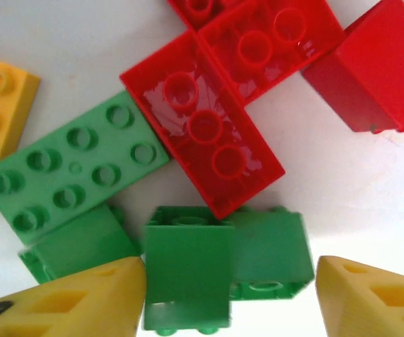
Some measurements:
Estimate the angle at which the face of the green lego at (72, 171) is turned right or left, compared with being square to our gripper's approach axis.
Right by 7°.

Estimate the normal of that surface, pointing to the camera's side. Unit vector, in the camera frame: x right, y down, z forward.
[0.02, 0.09, -1.00]

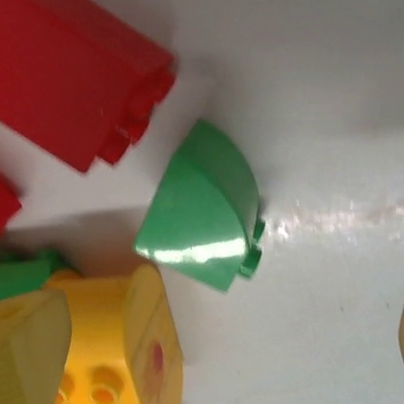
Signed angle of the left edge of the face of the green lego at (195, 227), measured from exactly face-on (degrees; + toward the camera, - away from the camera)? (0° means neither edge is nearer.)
-12

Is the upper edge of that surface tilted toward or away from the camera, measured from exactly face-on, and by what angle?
Toward by 27°.

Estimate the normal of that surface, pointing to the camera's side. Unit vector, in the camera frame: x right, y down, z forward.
[-0.17, 0.39, -0.91]

